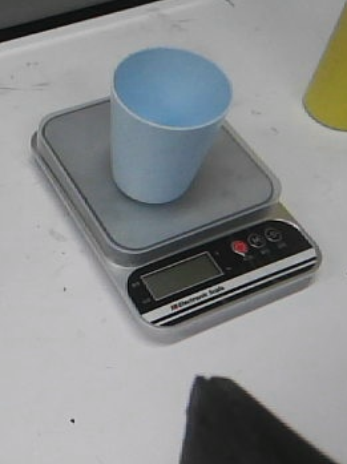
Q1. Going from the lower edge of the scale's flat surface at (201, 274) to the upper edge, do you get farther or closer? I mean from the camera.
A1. farther

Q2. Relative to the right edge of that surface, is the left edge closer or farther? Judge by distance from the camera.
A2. closer

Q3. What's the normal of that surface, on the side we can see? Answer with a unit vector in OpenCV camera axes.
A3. [0.25, -0.54, -0.80]

